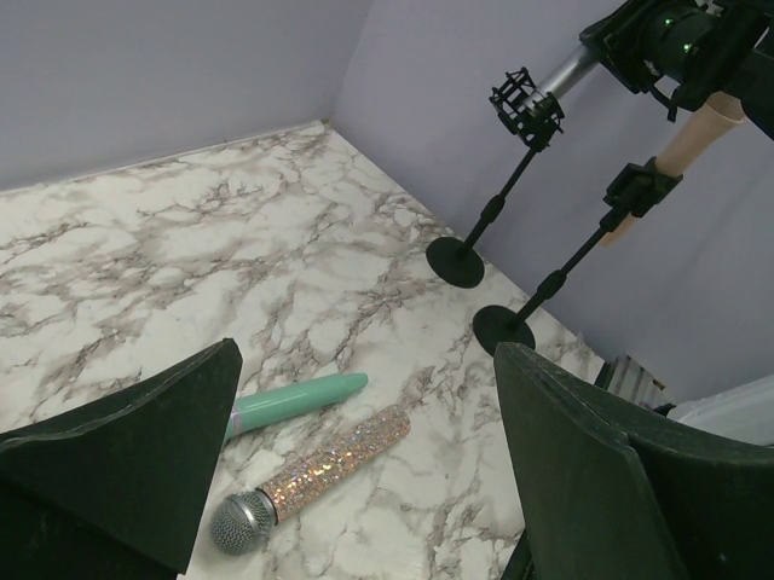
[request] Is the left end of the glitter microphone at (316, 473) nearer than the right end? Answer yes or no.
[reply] yes
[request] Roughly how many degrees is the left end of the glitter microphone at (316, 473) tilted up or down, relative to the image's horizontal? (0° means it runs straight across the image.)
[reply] down by 34°
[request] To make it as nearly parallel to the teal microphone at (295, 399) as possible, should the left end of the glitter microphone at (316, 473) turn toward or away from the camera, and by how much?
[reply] turn it away from the camera by 2°
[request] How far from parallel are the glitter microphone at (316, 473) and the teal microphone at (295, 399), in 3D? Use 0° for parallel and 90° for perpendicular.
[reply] 11°
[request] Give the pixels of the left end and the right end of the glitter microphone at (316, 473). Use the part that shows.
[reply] (214, 542) and (405, 412)
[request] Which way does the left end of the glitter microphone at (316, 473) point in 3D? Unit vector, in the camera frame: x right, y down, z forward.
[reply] [-0.66, 0.25, -0.71]
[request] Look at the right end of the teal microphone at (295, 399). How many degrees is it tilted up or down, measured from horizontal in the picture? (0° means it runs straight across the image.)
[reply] up by 16°
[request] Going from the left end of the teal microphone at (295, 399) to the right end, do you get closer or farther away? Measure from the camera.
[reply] farther away
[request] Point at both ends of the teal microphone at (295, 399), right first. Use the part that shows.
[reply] (367, 378) and (218, 422)
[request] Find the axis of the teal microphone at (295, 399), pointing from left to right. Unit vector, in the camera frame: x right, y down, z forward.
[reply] [0.76, -0.11, 0.64]
